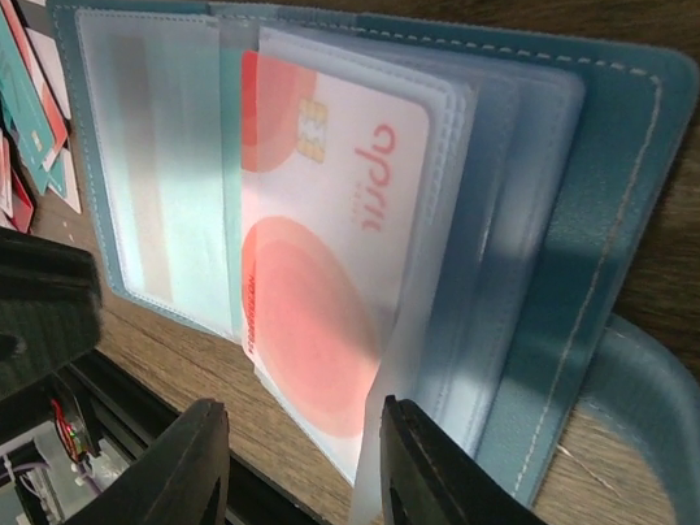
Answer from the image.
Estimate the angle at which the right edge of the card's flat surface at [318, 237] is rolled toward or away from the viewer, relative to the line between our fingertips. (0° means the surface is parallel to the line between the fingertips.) 49° toward
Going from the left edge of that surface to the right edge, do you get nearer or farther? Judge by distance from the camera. nearer
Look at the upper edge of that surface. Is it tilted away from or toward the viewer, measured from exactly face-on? toward
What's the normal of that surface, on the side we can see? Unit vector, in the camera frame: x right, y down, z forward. x=-0.70, y=0.30, z=-0.65
